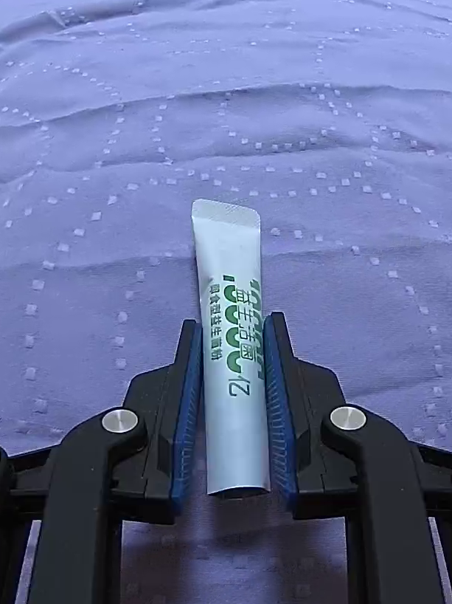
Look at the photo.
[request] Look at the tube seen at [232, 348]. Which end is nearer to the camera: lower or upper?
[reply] Lower.
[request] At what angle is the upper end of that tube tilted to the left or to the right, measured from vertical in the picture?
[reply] 3° left.
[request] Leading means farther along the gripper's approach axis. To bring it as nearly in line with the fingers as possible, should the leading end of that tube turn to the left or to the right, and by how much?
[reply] Turn it 2° right.
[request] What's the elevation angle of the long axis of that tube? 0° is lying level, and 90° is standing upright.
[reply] 7°.
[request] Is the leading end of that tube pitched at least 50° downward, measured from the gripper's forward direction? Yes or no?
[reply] No.
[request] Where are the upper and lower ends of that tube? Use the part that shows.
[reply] [226, 198] and [239, 497]
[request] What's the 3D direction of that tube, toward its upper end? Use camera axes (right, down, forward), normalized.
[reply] x=-0.03, y=-0.79, z=0.61
